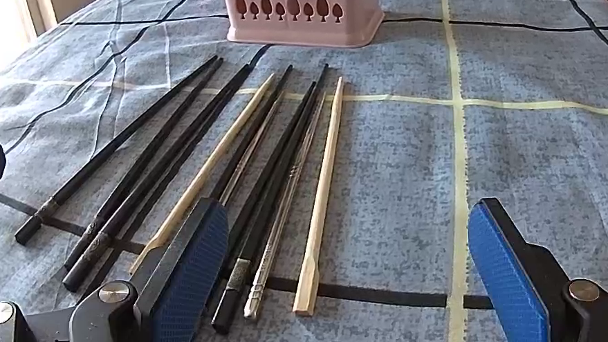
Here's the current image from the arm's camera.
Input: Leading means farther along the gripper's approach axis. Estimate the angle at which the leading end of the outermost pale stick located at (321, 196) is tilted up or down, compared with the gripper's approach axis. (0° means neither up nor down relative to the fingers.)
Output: 17° up
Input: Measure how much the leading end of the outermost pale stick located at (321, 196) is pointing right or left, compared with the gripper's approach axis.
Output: 5° right
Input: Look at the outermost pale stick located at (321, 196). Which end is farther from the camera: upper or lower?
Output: upper
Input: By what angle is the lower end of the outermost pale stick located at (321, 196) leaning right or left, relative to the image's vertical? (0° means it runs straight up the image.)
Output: 10° left
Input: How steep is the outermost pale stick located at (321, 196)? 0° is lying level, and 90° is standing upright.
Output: 0°
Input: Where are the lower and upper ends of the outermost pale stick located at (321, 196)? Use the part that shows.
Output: (302, 315) and (342, 77)
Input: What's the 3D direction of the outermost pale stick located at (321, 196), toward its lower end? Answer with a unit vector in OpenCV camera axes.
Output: x=-0.15, y=0.67, z=-0.73
